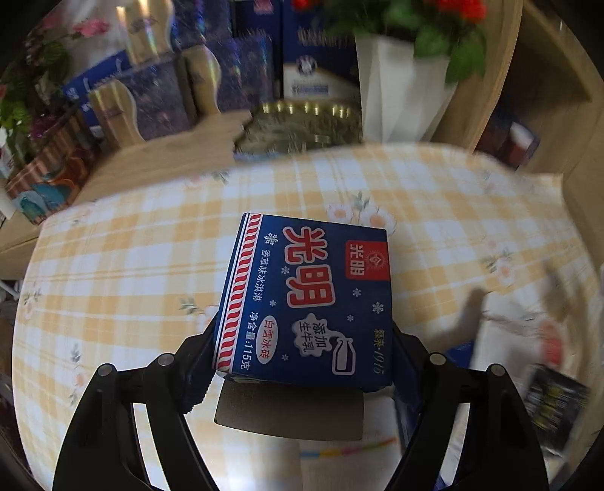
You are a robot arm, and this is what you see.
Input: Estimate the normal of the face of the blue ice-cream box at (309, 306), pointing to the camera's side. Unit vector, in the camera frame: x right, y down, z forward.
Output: (0.03, -0.58, -0.82)
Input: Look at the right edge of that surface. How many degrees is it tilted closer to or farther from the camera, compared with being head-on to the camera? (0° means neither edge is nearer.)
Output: 4 degrees farther from the camera
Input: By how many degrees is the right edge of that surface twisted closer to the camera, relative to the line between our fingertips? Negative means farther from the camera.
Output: -1
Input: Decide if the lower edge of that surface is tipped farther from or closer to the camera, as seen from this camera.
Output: Closer to the camera
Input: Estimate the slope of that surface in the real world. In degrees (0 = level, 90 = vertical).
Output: 2 degrees
